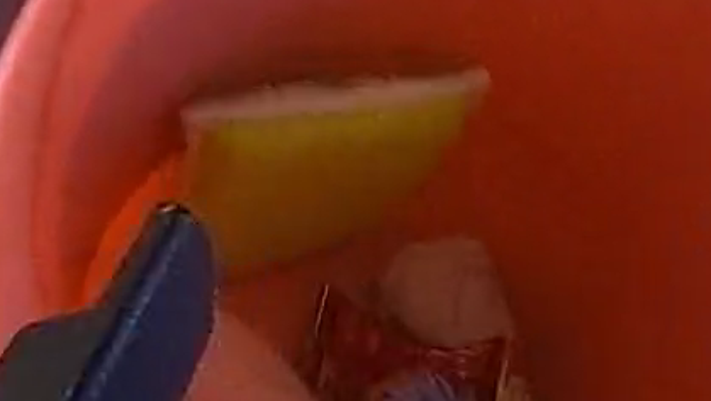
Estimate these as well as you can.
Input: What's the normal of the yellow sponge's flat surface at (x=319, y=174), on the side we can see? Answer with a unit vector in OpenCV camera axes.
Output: [0.39, 0.83, -0.40]
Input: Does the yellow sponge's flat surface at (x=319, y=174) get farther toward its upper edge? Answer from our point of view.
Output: no
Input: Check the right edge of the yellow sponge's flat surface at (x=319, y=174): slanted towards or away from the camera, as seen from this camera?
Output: away from the camera
